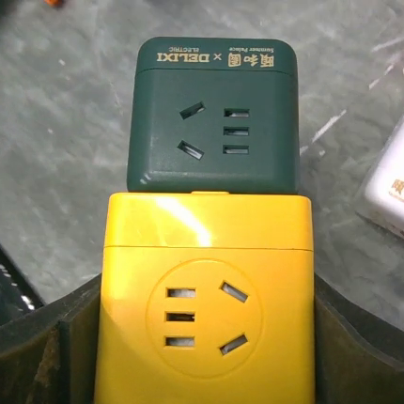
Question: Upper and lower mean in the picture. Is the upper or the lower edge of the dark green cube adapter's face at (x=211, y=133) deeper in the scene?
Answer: Upper.

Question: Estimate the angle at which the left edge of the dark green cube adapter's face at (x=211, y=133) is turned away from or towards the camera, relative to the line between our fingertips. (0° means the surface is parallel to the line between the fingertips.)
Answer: Away by 2°.

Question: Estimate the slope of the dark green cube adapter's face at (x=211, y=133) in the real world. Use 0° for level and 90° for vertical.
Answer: 21°.

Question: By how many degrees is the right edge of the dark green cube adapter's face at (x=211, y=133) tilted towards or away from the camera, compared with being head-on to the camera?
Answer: Towards by 5°.

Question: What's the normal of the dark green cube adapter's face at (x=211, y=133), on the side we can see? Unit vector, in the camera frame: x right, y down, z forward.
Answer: (-0.10, -0.34, -0.94)

